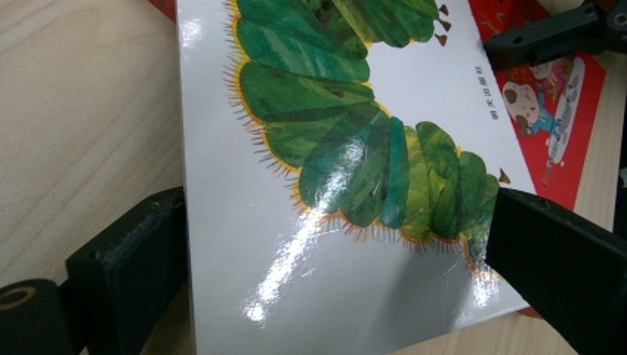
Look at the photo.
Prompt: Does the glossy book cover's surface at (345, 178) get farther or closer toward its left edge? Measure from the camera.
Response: closer

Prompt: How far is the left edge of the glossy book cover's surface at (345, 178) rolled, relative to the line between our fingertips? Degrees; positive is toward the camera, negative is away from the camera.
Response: 21

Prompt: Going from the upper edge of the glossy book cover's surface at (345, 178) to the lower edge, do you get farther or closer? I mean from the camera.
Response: closer

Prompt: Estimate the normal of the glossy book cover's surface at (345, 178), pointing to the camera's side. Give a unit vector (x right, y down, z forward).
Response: (0.35, -0.30, -0.89)

